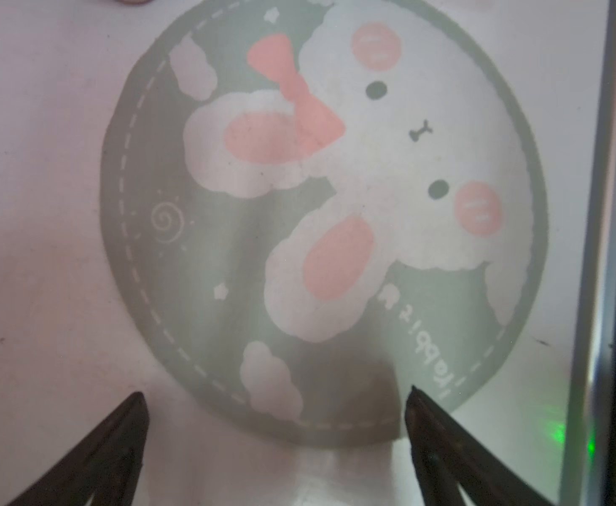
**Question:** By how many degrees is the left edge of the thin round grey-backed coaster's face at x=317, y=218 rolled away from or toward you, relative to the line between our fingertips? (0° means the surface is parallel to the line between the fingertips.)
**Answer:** 4 degrees toward

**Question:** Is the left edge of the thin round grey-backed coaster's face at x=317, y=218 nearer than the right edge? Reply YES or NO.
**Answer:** YES

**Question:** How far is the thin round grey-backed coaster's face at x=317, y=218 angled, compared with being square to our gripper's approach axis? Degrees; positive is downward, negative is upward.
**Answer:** -34

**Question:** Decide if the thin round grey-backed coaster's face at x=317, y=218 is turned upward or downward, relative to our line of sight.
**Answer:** Up

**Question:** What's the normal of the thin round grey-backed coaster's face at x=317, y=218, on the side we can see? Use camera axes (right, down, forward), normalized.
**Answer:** [0.19, -0.10, -0.98]

